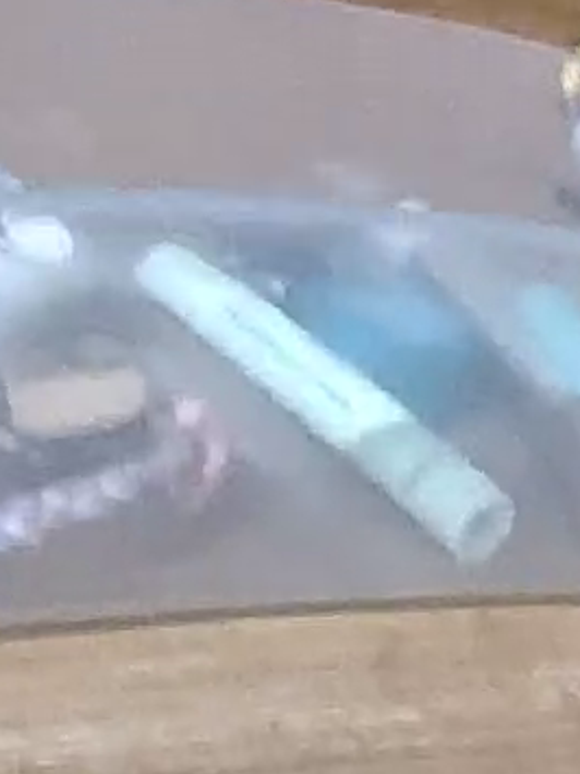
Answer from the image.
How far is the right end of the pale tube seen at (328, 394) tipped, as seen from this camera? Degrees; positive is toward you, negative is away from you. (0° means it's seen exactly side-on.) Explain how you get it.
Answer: Ends: right (502, 547); left (145, 251)
Axis, left to right (right, down, forward): (0.58, 0.47, 0.67)
Result: -45
